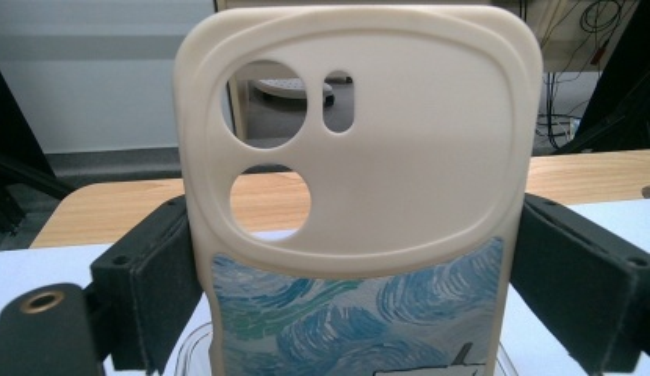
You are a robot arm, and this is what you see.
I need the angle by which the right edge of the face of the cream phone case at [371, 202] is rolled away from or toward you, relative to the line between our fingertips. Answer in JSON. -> {"direction": "away", "degrees": 2}
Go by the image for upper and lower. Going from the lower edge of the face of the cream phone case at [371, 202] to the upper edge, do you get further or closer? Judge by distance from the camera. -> closer
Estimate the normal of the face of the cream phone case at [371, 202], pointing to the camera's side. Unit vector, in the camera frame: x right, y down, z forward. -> (0.06, 0.28, -0.96)
